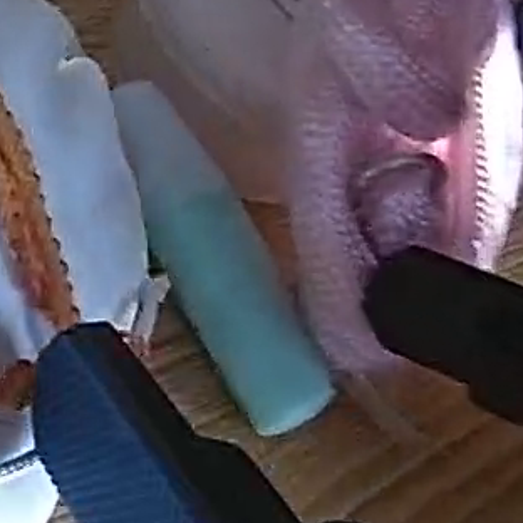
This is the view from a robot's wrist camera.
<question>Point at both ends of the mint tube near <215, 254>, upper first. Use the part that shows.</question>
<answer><122, 81> and <297, 431></answer>
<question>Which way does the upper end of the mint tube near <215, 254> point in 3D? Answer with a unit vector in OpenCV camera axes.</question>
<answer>x=-0.48, y=-0.85, z=0.22</answer>
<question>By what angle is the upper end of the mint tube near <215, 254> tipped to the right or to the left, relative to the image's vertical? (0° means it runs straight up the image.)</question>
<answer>to the left by 27°</answer>
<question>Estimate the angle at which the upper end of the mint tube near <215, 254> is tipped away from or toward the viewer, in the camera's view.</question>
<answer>away from the viewer by 15°</answer>
